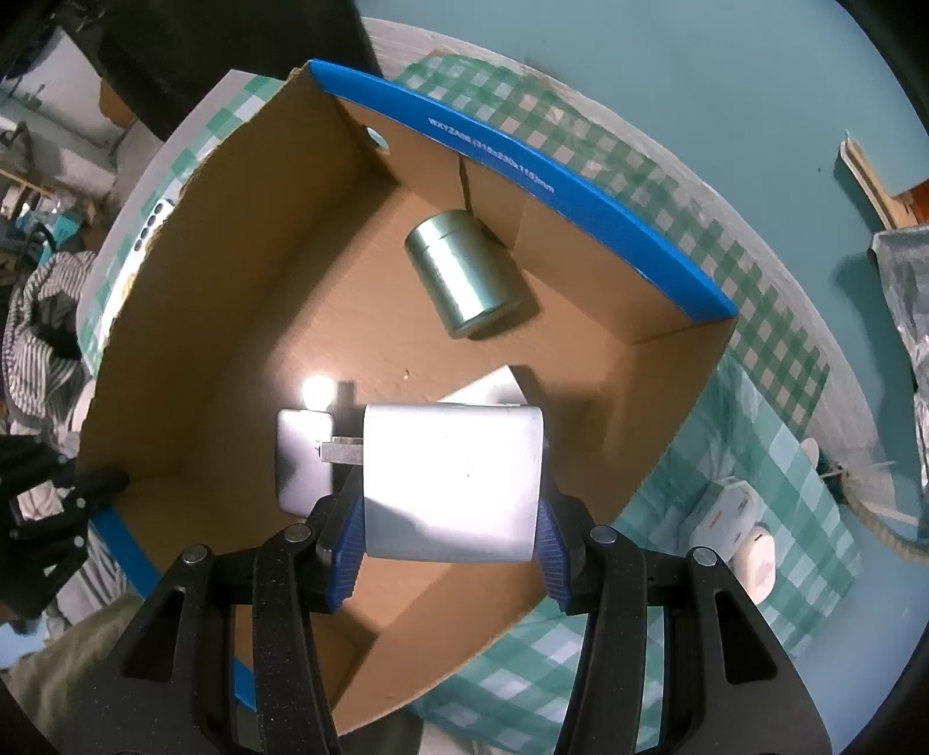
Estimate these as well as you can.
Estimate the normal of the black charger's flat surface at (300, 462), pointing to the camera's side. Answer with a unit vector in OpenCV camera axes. (-0.08, -0.03, -1.00)
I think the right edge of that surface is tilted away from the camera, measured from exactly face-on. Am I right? Nope
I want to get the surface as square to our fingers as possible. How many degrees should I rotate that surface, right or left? Turn it 7 deg right
